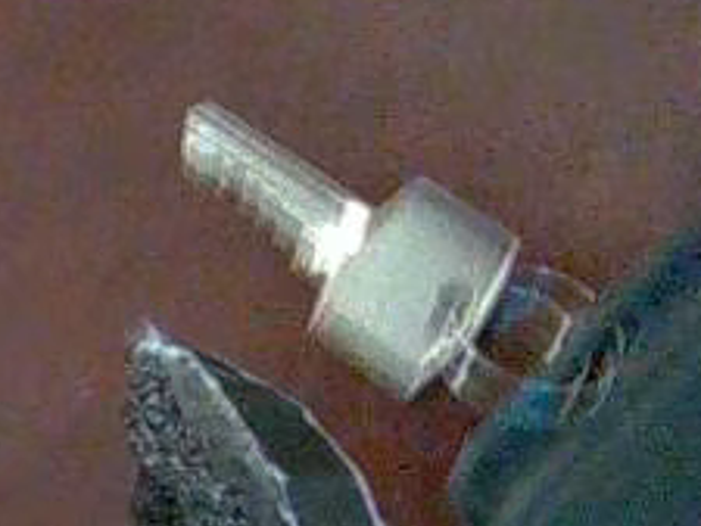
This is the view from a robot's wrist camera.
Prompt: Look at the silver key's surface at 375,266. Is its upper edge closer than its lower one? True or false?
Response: False.

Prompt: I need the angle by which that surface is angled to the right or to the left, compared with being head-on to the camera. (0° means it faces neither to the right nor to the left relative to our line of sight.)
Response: Right by 14°.

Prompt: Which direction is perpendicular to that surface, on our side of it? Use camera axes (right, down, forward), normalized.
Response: (0.20, -0.39, -0.90)

